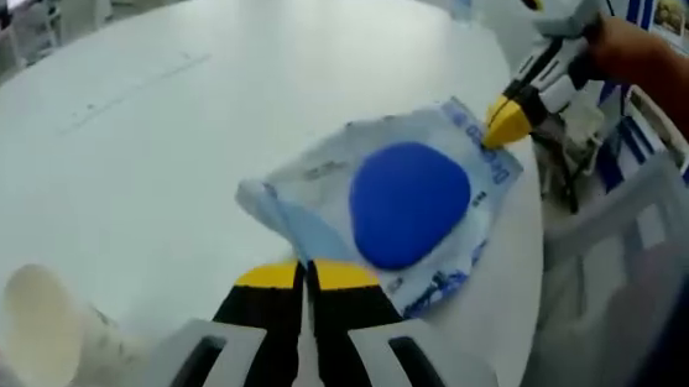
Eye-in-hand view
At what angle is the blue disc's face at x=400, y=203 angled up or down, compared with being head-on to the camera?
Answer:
27 deg up
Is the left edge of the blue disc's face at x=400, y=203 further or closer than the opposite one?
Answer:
Closer
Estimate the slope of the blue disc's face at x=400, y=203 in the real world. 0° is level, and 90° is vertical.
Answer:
14 deg
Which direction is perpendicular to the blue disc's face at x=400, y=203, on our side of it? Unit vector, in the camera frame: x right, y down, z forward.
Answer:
(0.31, -0.42, -0.85)
